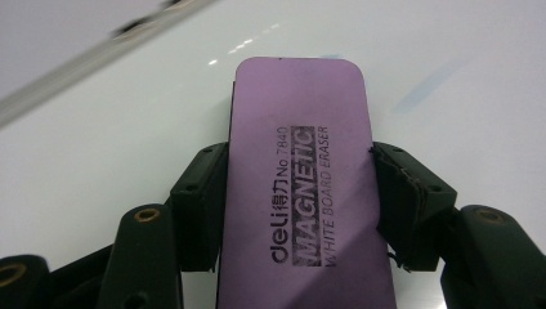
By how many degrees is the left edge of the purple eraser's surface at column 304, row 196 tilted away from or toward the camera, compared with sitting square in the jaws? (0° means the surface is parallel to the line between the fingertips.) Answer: 2° toward.
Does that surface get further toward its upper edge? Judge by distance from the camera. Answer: Yep.
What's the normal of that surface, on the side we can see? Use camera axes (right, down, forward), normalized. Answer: [0.03, -0.38, -0.92]
